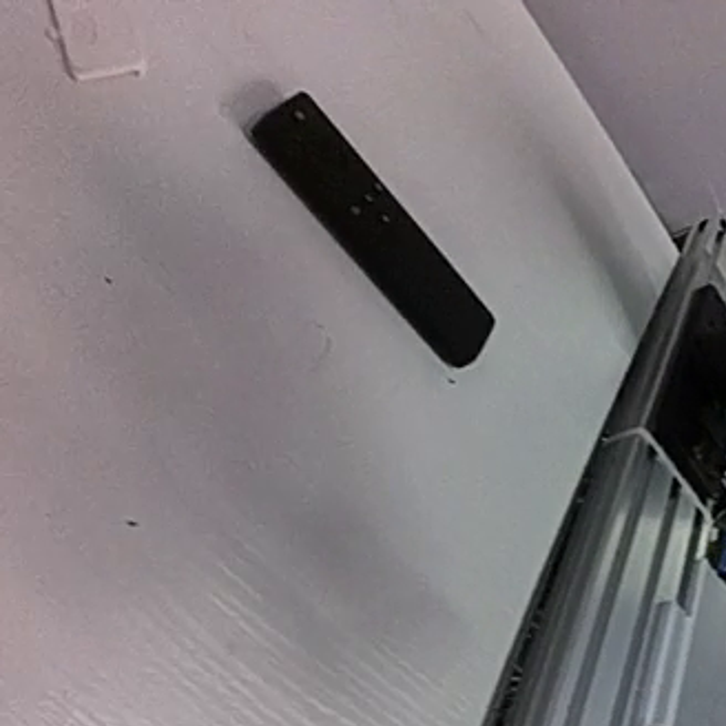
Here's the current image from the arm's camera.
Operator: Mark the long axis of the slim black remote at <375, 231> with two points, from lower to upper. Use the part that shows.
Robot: <481, 354> and <271, 107>
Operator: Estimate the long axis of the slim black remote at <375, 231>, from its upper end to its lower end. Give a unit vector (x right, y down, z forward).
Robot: x=0.68, y=0.70, z=0.22
